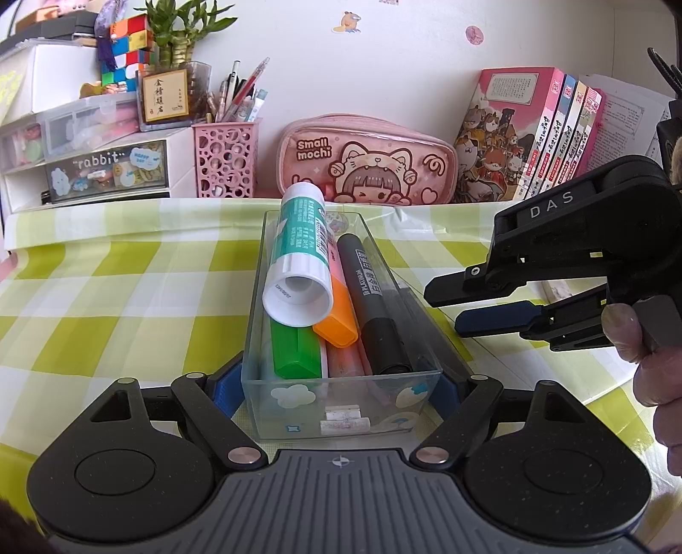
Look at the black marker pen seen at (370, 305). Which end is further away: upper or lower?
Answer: upper
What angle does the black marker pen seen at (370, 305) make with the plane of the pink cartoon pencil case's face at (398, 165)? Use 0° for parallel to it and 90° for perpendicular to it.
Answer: 82°
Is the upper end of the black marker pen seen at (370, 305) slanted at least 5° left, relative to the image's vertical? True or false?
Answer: true
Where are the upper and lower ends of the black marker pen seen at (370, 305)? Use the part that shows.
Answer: (344, 234) and (394, 377)
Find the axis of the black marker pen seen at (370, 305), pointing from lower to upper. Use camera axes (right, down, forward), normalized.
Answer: [-0.13, -0.50, 0.86]
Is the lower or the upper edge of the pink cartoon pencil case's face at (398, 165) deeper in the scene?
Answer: lower
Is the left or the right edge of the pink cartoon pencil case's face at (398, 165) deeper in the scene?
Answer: right
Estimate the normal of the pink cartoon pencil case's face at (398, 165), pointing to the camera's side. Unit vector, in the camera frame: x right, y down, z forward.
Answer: [0.26, 0.49, -0.83]
